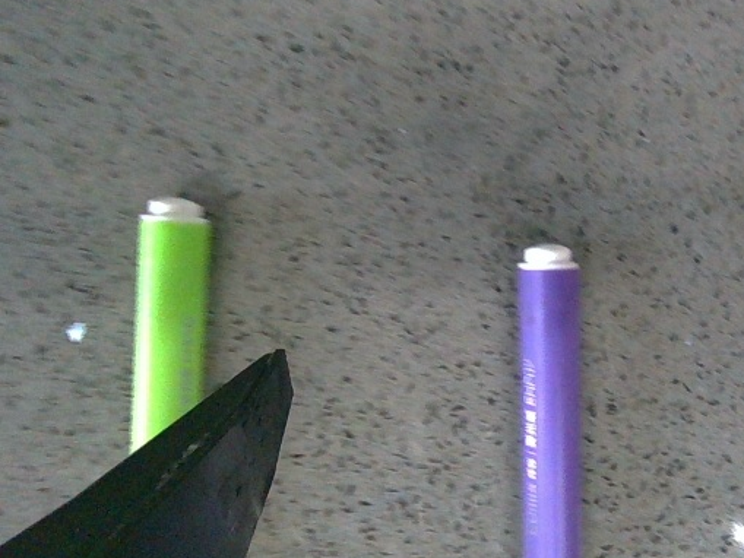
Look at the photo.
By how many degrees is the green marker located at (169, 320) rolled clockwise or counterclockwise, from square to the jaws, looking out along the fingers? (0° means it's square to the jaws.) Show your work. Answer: Ends: upper (172, 197); lower (166, 448)
Axis, lower to upper (right, down, forward): [0.03, -1.00, -0.06]
Fingers: [0.14, -0.53, 0.83]
Result: 1 degree CW.
